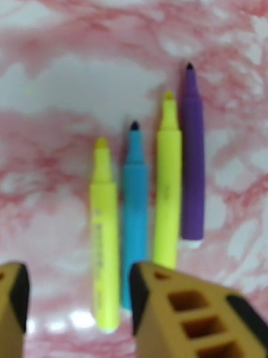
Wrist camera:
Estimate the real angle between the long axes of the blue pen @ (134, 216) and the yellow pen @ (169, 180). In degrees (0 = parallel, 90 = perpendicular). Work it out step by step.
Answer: Ends: upper (137, 121); lower (127, 309)
Axis, lower to upper (right, down, forward): (0.03, -1.00, 0.00)
Other ends: upper (167, 91); lower (165, 268)
Other axis, lower to upper: (0.01, -1.00, 0.02)
Result: 2 deg
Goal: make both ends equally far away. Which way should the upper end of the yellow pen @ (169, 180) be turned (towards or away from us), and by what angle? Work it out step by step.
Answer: Ends: upper (167, 91); lower (165, 268)
Axis, lower to upper (right, down, forward): (0.01, -1.00, 0.02)
Result: turn it towards us by 1 deg
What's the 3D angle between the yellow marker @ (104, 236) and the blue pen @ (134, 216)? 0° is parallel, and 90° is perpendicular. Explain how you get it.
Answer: Ends: upper (100, 138); lower (107, 331)
Axis, lower to upper (right, down, forward): (-0.05, -1.00, -0.03)
Other ends: upper (137, 121); lower (127, 309)
Other axis, lower to upper: (0.03, -1.00, 0.00)
Result: 5 deg
